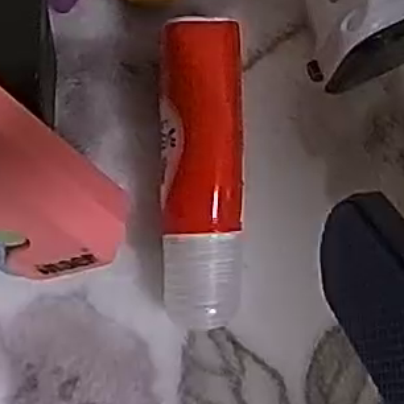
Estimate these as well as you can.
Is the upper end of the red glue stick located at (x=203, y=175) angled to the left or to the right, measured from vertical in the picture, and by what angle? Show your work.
Ends: upper (x=204, y=17); lower (x=195, y=333)
Result: Right by 2°.

